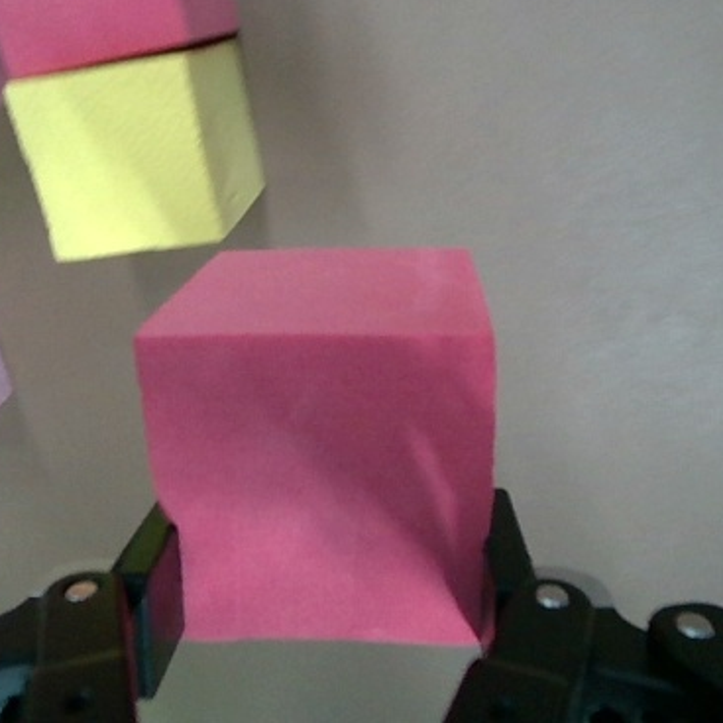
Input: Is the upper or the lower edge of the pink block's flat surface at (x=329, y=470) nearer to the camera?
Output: the upper edge
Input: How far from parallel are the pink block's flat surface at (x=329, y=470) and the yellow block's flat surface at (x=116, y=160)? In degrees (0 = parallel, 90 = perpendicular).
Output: 6 deg
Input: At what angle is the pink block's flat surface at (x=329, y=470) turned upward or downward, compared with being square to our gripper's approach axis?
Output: downward by 10 deg
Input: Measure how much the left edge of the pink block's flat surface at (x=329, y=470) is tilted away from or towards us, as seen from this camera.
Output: away from us by 8 deg
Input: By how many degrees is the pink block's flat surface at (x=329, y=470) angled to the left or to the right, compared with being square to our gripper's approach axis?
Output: to the left by 3 deg
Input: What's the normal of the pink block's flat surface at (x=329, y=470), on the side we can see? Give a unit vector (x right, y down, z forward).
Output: (-0.08, 0.38, -0.92)
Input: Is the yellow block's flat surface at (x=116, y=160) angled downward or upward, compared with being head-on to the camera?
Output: downward
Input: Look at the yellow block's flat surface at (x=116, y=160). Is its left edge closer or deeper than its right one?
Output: deeper
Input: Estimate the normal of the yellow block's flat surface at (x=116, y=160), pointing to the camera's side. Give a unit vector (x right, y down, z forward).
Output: (-0.09, 0.46, -0.88)
